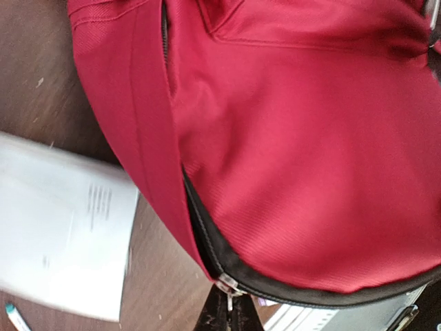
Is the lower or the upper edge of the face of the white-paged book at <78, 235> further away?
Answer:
the lower edge
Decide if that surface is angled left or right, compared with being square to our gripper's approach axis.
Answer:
right
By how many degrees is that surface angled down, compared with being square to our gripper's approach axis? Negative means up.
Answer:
-1
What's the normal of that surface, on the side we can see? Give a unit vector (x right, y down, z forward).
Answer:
[0.24, 0.35, -0.90]
